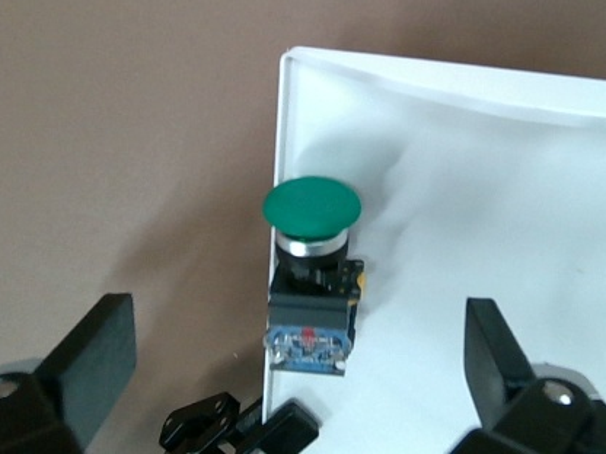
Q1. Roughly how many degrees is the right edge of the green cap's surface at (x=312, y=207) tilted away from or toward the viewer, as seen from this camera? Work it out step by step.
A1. Normal (right, down, forward): (-0.01, -0.40, -0.92)
Result: 0°

